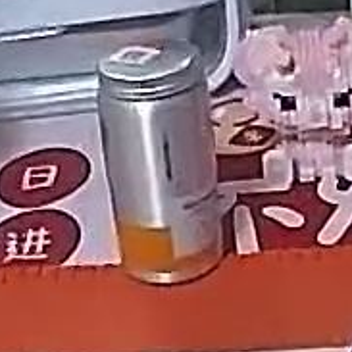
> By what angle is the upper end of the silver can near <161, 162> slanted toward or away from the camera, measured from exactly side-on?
Toward by 26 degrees.
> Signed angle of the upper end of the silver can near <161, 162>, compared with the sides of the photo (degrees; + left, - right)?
8
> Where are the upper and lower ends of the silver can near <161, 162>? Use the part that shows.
<144, 43> and <178, 282>
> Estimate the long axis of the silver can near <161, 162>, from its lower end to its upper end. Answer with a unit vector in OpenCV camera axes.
(-0.12, -0.89, -0.44)
